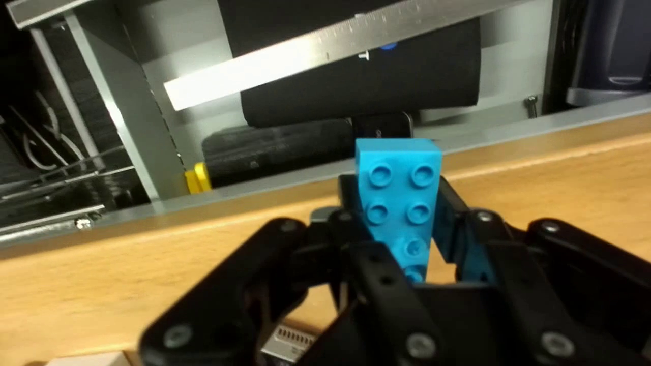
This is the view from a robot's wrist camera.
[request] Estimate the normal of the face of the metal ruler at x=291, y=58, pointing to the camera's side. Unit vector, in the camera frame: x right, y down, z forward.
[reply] (-0.18, 0.37, -0.91)
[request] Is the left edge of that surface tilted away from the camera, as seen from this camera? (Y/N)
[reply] Y
